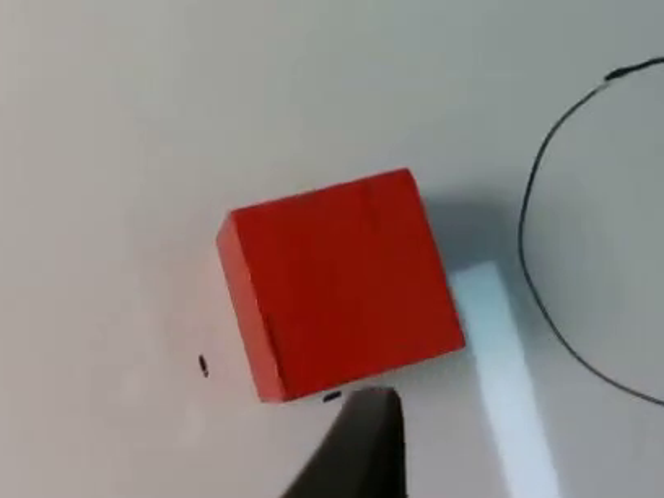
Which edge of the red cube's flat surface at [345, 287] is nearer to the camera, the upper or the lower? Lower.
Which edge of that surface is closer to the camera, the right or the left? Left.
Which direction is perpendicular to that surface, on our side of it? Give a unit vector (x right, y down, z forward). [0.15, -0.18, -0.97]
